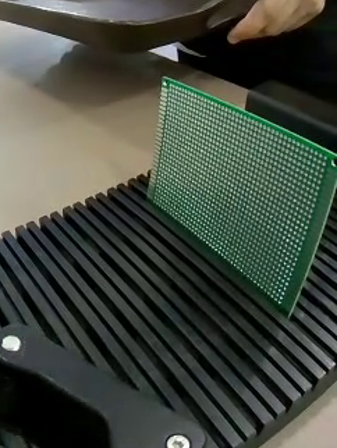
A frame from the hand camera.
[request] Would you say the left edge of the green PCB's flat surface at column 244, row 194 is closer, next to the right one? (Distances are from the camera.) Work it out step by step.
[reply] Normal (right, down, forward): (-0.77, 0.19, -0.62)
Result: Nope.
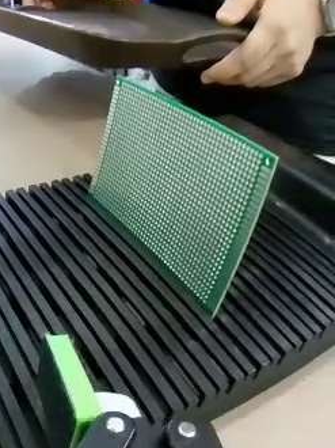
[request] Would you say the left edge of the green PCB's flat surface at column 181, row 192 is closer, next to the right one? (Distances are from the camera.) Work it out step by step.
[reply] Normal (right, down, forward): (-0.74, 0.02, -0.67)
Result: Nope.
